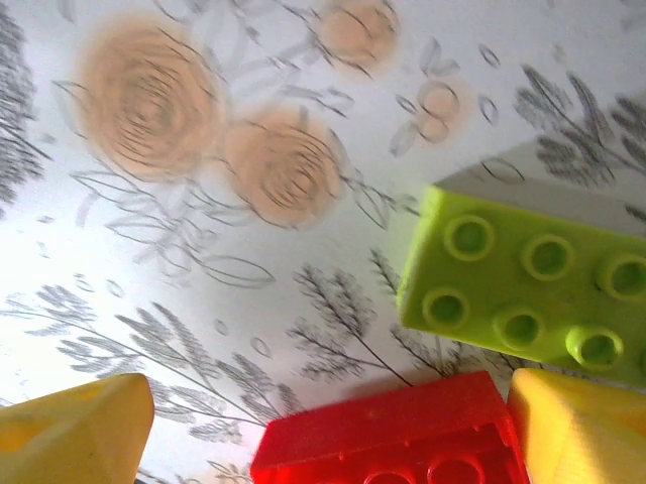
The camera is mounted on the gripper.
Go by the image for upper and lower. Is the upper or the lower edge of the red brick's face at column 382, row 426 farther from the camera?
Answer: Upper.
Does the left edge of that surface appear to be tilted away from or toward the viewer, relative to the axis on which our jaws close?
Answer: Away.
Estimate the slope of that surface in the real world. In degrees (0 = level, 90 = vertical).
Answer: 87°.
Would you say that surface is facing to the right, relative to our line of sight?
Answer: No.
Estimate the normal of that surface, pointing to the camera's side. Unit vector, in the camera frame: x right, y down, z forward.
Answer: [-0.35, -0.92, -0.20]
